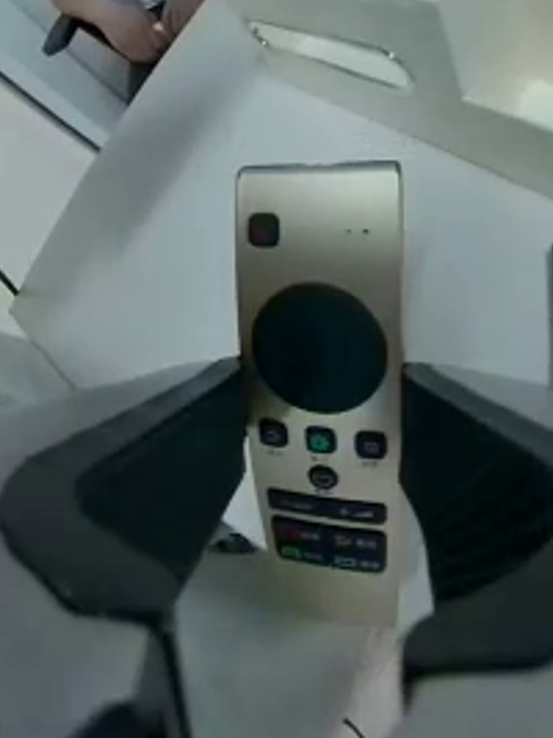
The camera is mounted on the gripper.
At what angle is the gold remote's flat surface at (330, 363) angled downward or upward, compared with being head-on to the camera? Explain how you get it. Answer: Normal (right, down, forward): (-0.34, 0.41, -0.85)
Result: 25° downward
